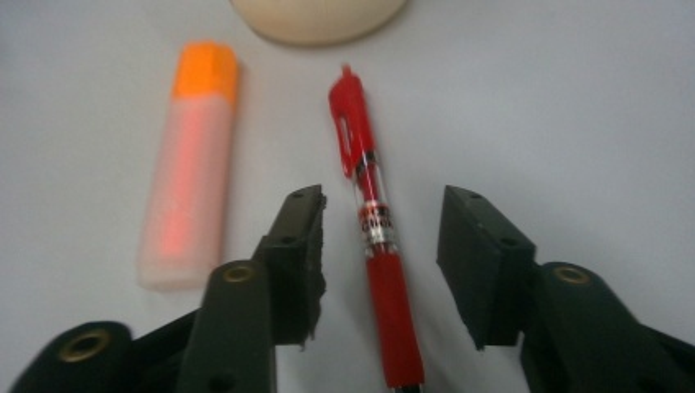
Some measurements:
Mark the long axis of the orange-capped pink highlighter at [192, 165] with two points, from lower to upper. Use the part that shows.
[173, 288] and [212, 41]
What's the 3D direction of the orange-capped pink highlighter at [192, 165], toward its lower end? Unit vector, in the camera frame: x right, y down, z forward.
[0.07, 0.88, -0.46]
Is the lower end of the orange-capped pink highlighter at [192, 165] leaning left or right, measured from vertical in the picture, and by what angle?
9 deg left
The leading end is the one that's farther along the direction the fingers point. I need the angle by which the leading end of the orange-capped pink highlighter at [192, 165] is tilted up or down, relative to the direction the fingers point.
44 deg up
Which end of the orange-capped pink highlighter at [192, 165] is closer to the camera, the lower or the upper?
lower
